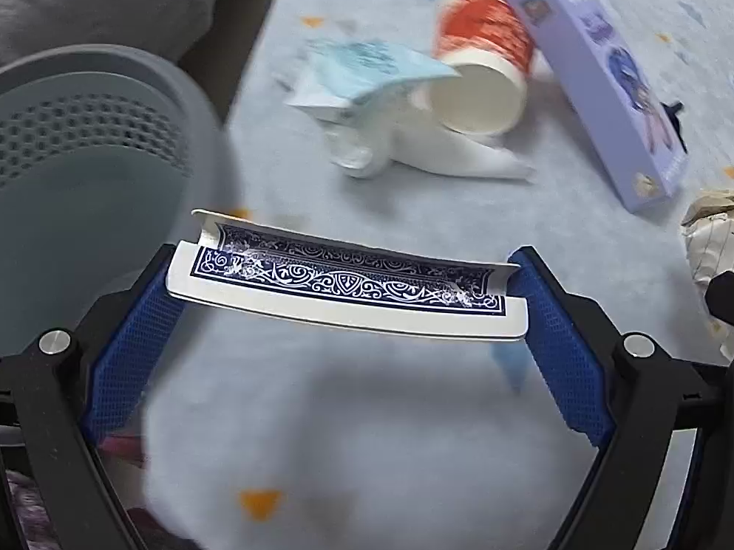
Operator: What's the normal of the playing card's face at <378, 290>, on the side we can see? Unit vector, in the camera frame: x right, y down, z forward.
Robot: [0.10, -0.51, -0.86]
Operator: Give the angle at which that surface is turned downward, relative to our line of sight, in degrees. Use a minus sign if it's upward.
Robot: -29
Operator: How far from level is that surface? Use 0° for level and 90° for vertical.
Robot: 6°
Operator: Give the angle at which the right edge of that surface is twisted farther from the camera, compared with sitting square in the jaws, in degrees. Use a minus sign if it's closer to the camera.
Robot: 3
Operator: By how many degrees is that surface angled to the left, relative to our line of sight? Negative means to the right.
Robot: -8
